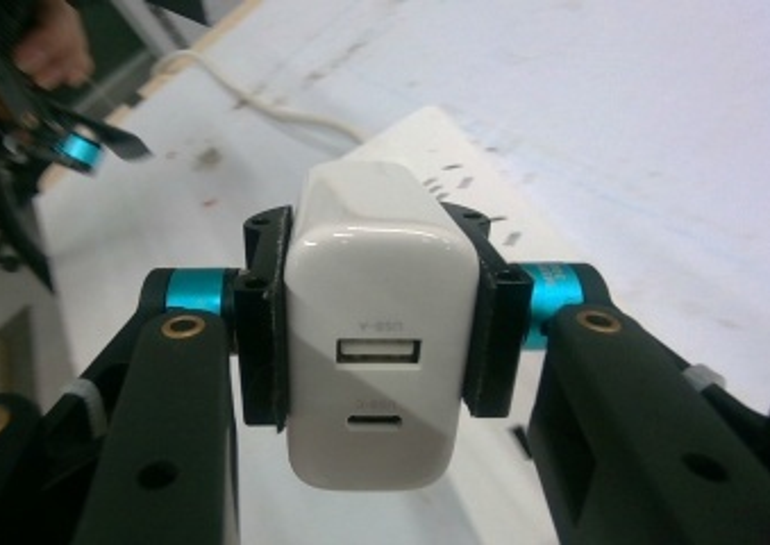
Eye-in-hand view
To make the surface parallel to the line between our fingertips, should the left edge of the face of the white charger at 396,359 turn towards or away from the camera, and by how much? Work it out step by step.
Normal (right, down, forward): [0.11, 0.36, -0.93]
Line between the fingertips: [0.99, 0.01, 0.13]
Result: 0 deg.

